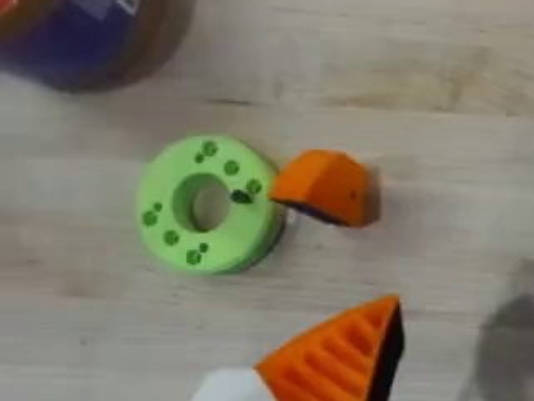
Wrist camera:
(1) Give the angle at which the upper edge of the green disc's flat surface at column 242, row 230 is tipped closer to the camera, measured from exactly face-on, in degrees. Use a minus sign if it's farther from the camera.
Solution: -9
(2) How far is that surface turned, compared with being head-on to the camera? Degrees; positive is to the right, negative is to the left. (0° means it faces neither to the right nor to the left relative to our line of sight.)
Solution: -29
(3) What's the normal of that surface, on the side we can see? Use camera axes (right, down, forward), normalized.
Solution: (-0.44, -0.19, -0.88)
